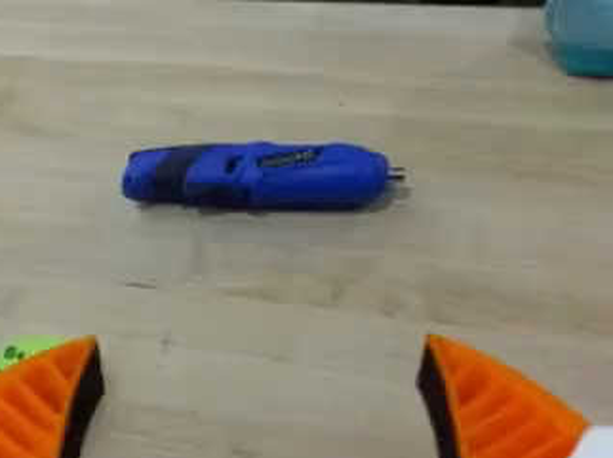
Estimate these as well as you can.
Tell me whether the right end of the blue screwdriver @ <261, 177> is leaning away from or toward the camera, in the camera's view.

toward the camera

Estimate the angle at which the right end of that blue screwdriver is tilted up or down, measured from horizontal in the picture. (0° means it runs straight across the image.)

down by 1°

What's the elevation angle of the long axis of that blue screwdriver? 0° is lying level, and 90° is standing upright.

1°

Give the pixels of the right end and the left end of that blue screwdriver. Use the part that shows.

<402, 179> and <122, 175>

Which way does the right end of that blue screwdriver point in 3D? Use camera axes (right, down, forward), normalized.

[1.00, 0.03, -0.08]

